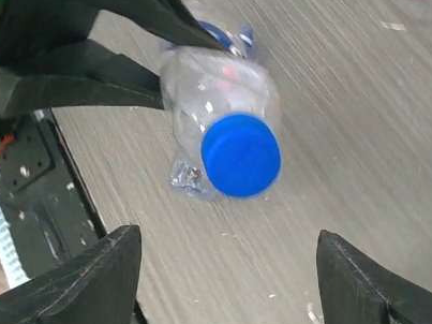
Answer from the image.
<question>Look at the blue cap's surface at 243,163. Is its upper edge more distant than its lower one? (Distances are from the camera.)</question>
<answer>no</answer>
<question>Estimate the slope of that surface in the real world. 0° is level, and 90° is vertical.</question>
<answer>38°</answer>
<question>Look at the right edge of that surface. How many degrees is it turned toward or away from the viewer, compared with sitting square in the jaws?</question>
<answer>1° away from the viewer</answer>
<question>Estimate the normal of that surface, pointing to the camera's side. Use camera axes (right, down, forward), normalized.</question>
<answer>x=-0.02, y=0.31, z=-0.95</answer>
